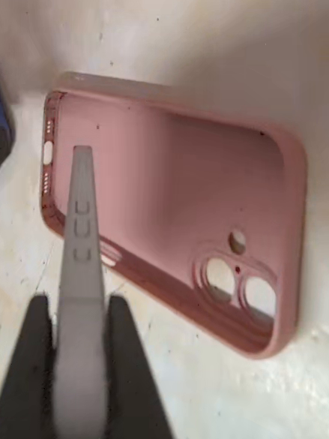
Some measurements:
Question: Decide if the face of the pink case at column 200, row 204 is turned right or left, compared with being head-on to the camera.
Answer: Left.

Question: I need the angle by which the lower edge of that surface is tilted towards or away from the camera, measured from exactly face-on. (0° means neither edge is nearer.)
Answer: 10° away.

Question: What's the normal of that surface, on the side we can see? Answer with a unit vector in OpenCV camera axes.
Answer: x=-0.70, y=0.15, z=-0.70

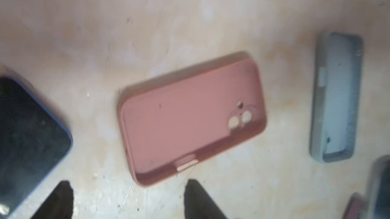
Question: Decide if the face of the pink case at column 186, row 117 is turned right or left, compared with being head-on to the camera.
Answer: Right.

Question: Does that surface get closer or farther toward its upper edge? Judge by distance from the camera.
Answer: Closer.

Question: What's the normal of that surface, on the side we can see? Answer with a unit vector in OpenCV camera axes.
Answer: x=0.59, y=0.18, z=-0.79

